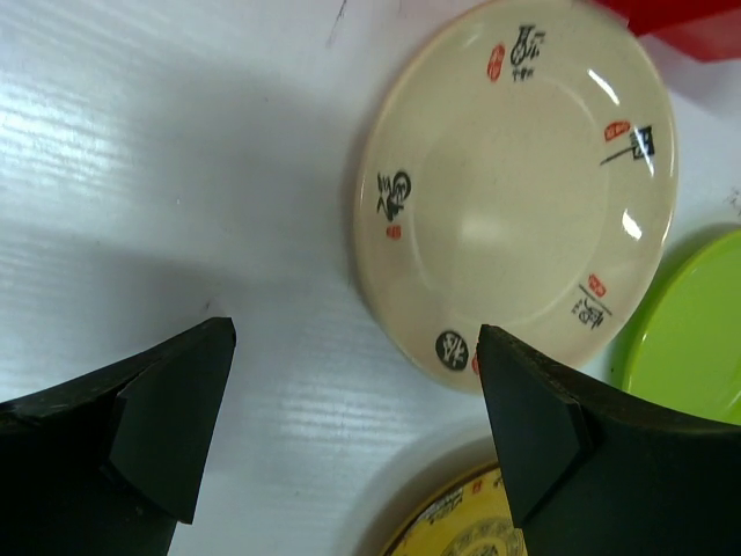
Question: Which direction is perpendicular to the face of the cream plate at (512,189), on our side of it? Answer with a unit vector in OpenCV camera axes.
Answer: (0.37, 0.23, -0.90)

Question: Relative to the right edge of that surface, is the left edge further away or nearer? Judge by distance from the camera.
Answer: nearer

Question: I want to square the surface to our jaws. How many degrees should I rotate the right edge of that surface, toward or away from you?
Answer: turn it 22° toward me

